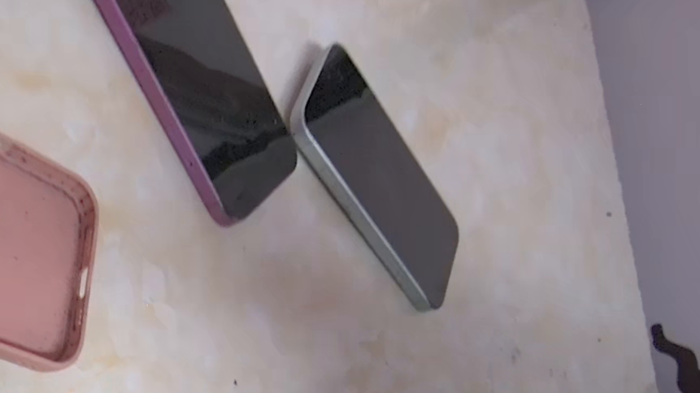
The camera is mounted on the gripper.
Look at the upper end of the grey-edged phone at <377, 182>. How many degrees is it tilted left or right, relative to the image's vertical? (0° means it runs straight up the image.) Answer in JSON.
{"direction": "left", "degrees": 32}

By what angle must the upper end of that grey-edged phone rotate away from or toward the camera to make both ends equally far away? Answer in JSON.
{"turn": "away", "degrees": 25}

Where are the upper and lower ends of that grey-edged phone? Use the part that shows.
<306, 65> and <451, 302>

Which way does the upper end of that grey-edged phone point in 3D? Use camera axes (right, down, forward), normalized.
x=-0.49, y=-0.77, z=-0.40

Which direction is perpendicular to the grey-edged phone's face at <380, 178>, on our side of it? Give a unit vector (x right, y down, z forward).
x=0.84, y=-0.31, z=-0.43

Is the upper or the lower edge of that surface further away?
The upper edge

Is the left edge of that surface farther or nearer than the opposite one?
Nearer

